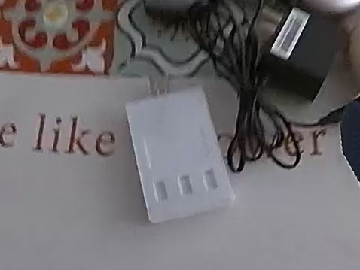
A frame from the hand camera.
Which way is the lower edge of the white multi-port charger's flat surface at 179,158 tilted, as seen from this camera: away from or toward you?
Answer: toward me
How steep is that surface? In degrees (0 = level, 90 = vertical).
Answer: 1 degree
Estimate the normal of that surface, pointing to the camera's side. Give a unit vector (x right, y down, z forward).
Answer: x=-0.04, y=-0.31, z=-0.95
